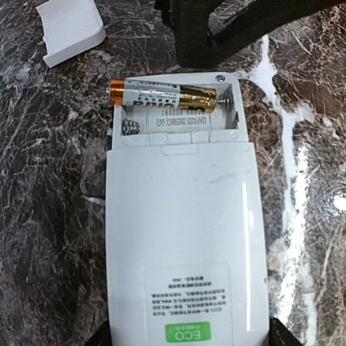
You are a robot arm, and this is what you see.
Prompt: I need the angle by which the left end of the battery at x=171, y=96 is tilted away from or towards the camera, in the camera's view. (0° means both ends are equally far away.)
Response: 6° towards the camera

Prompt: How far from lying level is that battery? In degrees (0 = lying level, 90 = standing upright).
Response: 14°

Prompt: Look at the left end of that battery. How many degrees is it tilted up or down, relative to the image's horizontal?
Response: 7° up

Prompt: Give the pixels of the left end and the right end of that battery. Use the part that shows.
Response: x=110, y=90 and x=231, y=105

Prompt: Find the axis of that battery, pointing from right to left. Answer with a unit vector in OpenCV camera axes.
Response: (-0.99, -0.08, -0.14)

